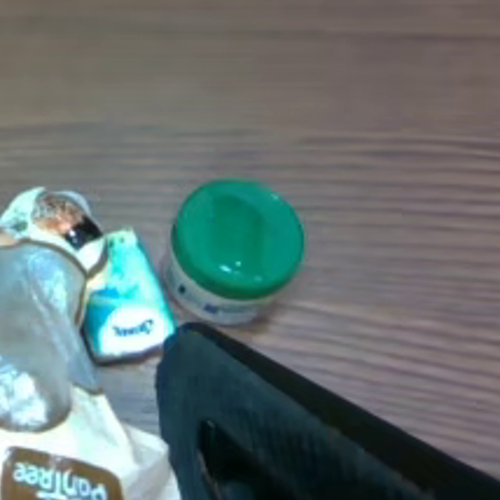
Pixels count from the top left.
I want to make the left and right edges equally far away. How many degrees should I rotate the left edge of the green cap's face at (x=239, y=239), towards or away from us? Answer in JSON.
{"turn": "away", "degrees": 9}

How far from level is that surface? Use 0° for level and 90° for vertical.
2°

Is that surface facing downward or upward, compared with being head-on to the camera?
Up

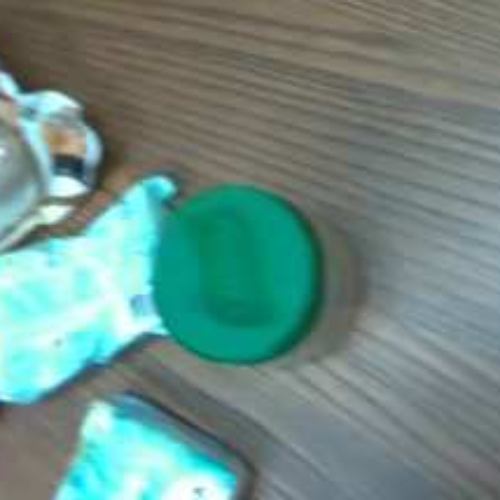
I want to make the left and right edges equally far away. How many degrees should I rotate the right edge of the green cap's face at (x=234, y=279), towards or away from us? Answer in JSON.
{"turn": "away", "degrees": 21}

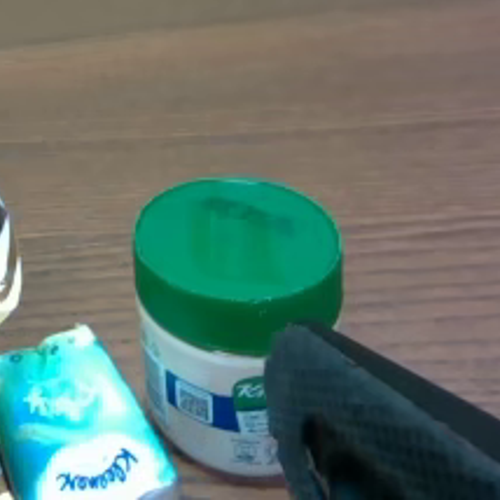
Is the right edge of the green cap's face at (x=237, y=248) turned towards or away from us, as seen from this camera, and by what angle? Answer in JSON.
{"direction": "towards", "degrees": 2}

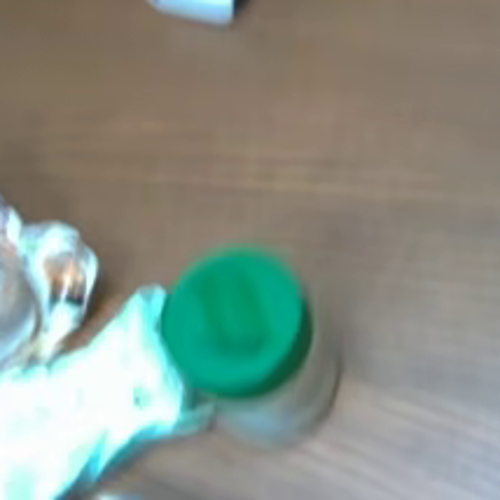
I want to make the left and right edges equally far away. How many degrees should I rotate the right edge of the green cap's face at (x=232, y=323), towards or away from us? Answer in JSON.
{"turn": "away", "degrees": 20}

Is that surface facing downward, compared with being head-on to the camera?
No

